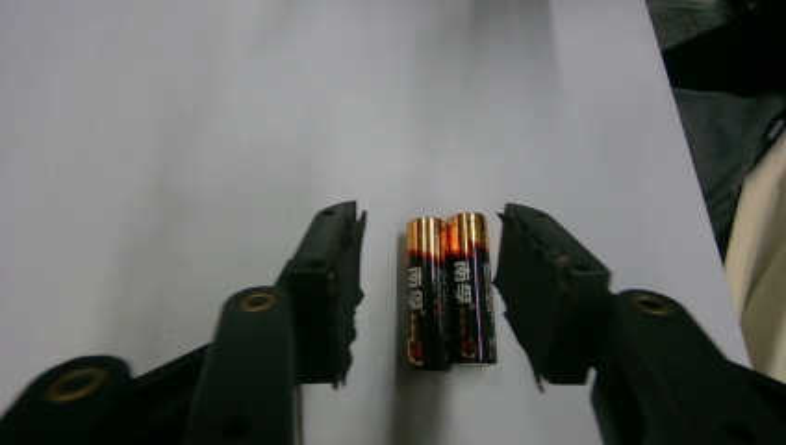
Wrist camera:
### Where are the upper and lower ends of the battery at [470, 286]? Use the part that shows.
[464, 213] and [476, 364]

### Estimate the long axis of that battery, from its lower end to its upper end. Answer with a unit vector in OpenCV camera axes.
(-0.02, -0.94, 0.33)

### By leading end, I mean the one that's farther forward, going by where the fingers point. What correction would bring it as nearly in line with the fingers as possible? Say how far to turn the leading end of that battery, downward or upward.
Turn it 53° downward.

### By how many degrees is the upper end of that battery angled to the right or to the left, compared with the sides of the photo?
5° to the left.

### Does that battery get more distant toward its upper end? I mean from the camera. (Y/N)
Y

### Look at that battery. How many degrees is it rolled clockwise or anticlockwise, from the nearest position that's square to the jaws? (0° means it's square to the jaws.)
1° anticlockwise.

